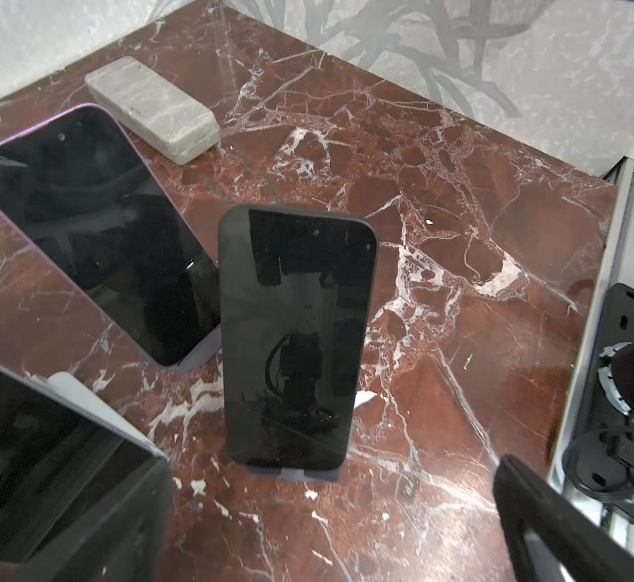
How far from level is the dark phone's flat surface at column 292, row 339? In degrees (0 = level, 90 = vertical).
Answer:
52 degrees.
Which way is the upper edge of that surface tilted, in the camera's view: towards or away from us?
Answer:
Towards us.
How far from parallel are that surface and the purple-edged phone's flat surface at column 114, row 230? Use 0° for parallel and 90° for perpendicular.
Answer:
41 degrees.
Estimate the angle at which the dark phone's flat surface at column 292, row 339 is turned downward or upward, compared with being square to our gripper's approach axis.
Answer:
4 degrees upward.
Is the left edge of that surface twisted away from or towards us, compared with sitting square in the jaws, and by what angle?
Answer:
3 degrees towards us.
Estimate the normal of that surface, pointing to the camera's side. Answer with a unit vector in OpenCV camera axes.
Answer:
x=0.00, y=0.40, z=-0.92
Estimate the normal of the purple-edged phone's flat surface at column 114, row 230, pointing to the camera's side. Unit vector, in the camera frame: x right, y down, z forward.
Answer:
x=0.65, y=0.22, z=-0.73
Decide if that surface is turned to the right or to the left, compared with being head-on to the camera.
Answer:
To the right.
